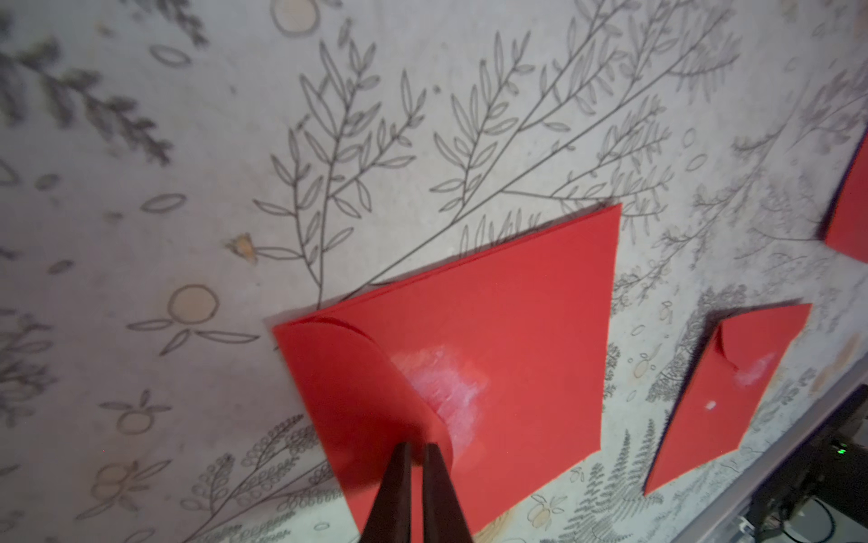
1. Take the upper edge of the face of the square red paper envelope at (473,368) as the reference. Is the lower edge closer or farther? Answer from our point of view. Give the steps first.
Normal (right, down, forward): x=0.43, y=0.28, z=-0.86
Result: Farther
